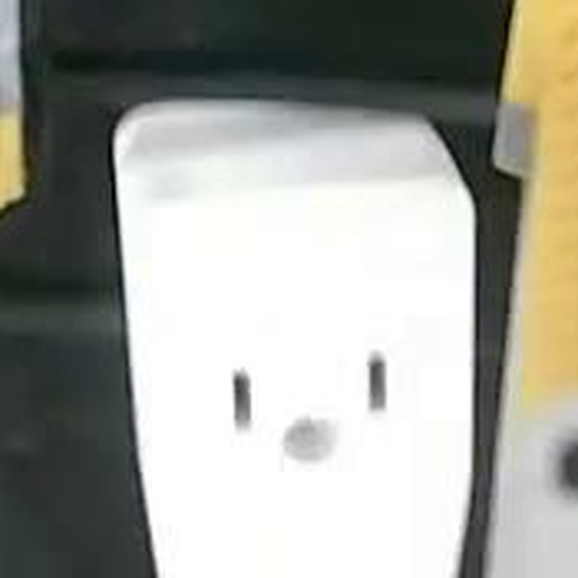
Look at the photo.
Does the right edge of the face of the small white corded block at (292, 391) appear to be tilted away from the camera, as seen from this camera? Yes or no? yes
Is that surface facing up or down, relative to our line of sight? down
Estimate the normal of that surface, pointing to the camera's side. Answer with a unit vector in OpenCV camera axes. [0.14, 0.59, -0.79]
